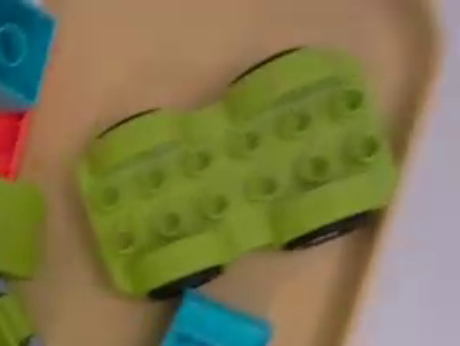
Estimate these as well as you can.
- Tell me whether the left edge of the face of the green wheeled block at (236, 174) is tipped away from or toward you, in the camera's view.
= Toward
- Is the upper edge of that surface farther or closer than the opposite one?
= Farther
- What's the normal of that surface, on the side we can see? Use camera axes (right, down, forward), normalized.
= x=0.17, y=-0.32, z=-0.93
